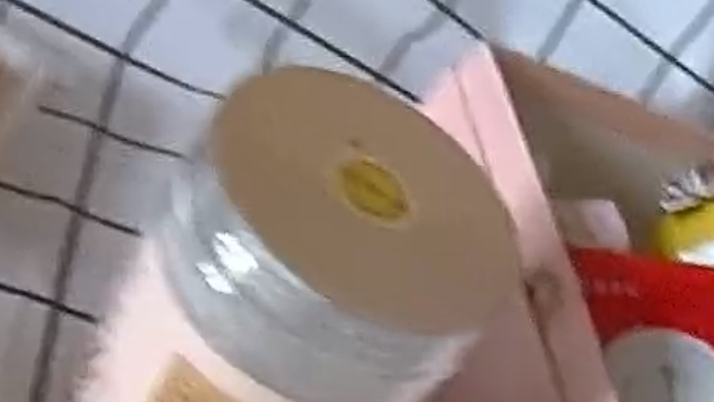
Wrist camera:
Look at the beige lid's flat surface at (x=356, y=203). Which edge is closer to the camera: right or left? the left edge
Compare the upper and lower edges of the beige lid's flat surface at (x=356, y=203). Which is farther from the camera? the upper edge
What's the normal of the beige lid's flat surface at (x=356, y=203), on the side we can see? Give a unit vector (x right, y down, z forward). x=0.46, y=-0.64, z=-0.61
